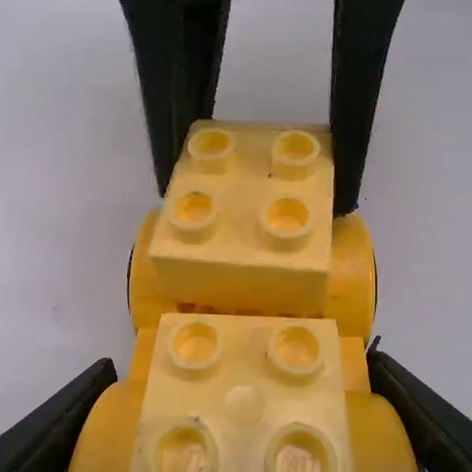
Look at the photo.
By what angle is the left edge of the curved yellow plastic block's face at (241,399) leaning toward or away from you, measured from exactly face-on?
1 degree away

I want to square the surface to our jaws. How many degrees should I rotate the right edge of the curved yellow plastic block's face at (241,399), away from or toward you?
turn it 1 degree away from me

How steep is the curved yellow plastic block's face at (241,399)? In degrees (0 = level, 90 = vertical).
2 degrees

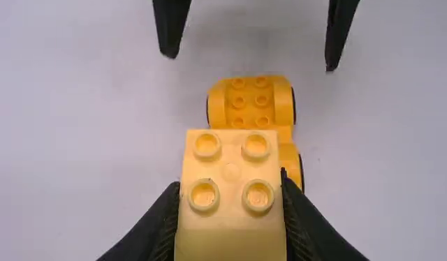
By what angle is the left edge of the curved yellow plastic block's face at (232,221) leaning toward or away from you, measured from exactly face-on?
0 degrees

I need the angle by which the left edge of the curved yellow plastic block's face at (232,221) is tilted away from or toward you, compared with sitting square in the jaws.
0 degrees

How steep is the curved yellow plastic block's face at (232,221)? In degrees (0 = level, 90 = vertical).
10 degrees

